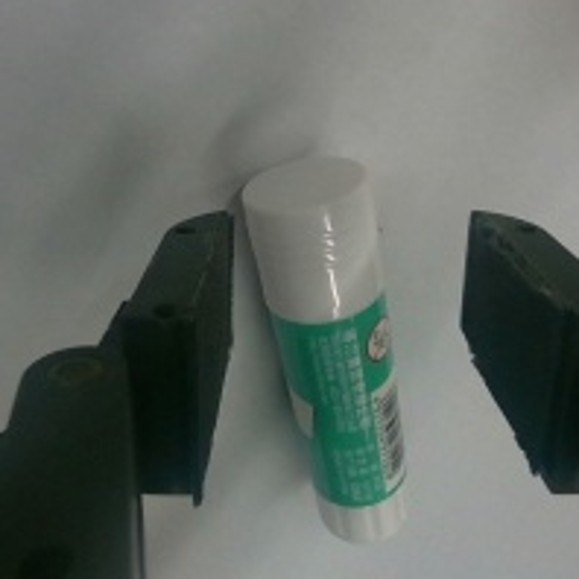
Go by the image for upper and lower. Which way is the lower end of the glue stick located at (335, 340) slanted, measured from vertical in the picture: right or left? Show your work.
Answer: Ends: lower (371, 540); upper (303, 159)
Result: Right.
